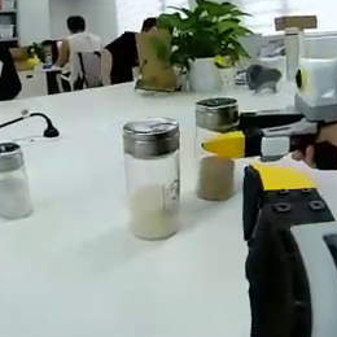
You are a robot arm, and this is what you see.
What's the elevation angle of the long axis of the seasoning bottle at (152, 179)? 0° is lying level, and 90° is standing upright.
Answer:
89°
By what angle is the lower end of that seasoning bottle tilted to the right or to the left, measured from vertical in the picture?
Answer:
0°
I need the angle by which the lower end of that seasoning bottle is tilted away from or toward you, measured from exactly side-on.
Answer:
29° away
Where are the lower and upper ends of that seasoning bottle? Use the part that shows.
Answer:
(151, 239) and (151, 118)
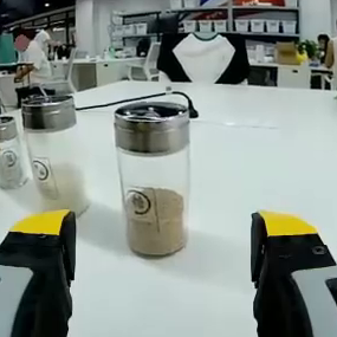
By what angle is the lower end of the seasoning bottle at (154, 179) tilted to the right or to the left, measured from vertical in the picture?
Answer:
3° right
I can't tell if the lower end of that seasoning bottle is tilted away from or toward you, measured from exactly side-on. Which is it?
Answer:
away
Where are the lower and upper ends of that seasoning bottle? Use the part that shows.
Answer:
(159, 255) and (149, 102)
